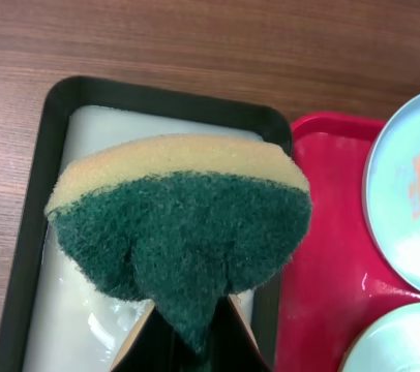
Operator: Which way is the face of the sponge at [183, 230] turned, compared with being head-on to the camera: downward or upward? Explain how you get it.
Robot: Normal (right, down, forward): x=0.13, y=0.32, z=-0.94
Result: Downward.
